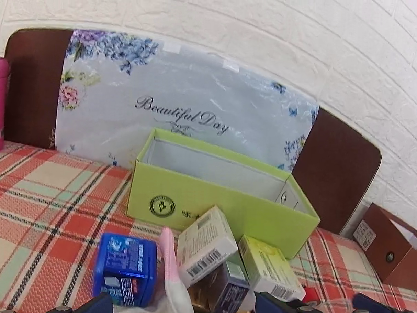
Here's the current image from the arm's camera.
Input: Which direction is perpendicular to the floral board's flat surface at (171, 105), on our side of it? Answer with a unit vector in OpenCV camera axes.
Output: [0.05, 0.32, -0.94]
